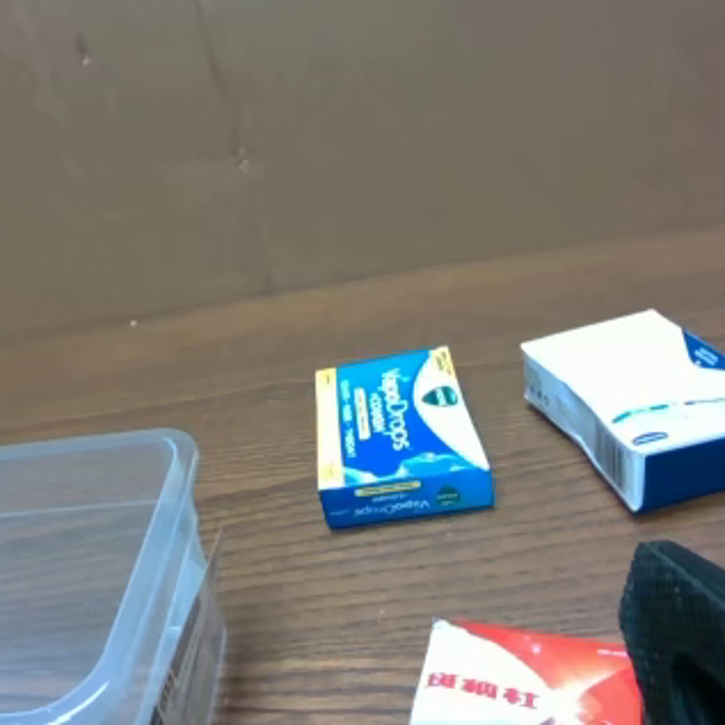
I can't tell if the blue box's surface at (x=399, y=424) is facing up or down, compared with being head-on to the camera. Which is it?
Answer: Up
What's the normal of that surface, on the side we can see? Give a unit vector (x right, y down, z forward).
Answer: [-0.17, -0.83, -0.53]
